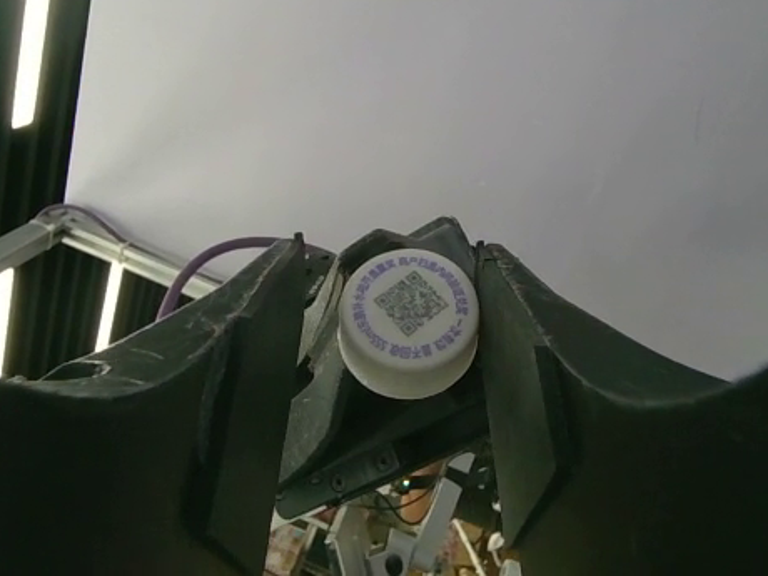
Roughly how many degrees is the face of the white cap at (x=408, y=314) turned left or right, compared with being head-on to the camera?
3 degrees left

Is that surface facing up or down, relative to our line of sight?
Up

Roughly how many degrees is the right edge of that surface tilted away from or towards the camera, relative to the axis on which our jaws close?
4 degrees towards the camera

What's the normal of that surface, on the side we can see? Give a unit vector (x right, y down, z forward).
x=-0.08, y=-0.47, z=-0.88

